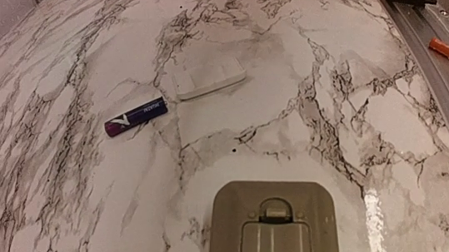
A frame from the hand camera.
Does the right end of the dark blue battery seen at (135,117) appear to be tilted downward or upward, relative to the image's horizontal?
Up.
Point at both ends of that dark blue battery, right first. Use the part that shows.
(165,103) and (106,131)
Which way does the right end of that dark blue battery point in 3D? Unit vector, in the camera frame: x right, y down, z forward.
x=0.91, y=-0.38, z=0.14
